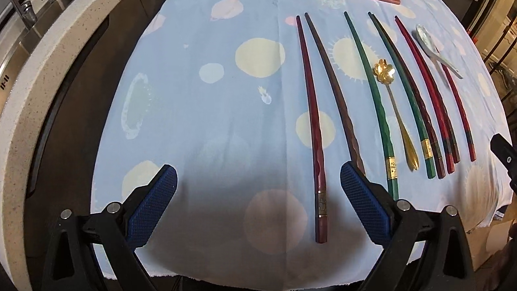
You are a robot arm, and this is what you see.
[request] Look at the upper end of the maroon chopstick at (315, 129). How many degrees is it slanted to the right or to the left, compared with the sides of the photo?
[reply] To the left by 6°.
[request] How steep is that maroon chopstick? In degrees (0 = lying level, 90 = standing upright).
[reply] 0°.
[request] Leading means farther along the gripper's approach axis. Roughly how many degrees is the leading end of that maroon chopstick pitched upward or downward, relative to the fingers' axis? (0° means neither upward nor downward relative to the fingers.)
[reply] Upward by 46°.
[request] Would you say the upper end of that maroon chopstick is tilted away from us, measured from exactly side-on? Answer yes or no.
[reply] Yes.
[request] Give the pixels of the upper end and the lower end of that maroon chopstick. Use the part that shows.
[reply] (297, 16) and (321, 243)
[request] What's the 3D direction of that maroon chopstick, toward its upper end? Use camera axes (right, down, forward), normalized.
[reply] x=0.01, y=-0.95, z=0.30
